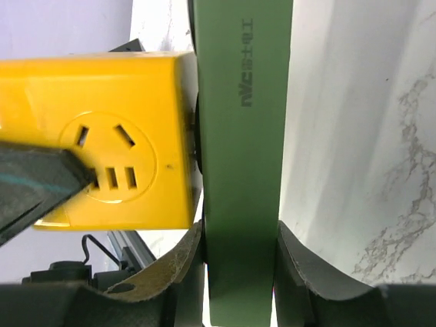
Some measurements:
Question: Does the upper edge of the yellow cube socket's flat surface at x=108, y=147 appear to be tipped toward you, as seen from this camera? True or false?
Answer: true

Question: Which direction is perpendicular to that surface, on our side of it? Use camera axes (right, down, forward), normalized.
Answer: (-0.06, 0.39, -0.92)

